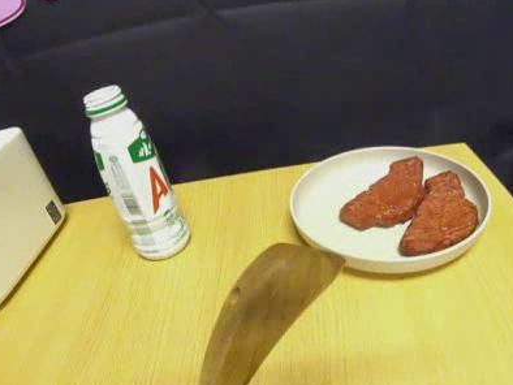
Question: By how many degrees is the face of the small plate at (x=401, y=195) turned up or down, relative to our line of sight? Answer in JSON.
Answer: {"direction": "up", "degrees": 53}

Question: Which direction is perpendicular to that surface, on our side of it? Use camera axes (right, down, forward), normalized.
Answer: x=-0.26, y=-0.80, z=-0.54

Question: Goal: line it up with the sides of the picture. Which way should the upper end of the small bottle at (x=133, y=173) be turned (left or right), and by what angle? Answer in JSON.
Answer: {"turn": "right", "degrees": 24}

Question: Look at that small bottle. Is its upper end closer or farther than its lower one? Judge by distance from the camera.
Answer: closer

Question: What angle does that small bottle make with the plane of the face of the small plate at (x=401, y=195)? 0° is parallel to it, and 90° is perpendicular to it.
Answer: 81°

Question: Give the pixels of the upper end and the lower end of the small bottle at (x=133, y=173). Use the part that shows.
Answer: (x=97, y=89) and (x=171, y=256)

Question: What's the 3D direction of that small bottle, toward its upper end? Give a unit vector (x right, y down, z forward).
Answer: x=-0.24, y=-0.88, z=-0.40

